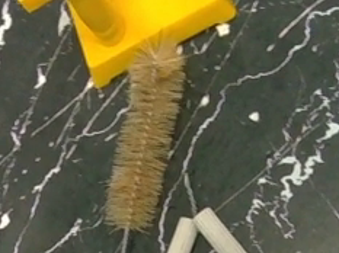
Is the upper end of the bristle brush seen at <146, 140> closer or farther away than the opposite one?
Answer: Farther away
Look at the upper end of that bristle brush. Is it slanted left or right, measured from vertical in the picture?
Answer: Right
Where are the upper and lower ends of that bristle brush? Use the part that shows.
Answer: <164, 42> and <129, 230>
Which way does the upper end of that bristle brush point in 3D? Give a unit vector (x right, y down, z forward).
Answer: (0.17, -0.97, 0.17)
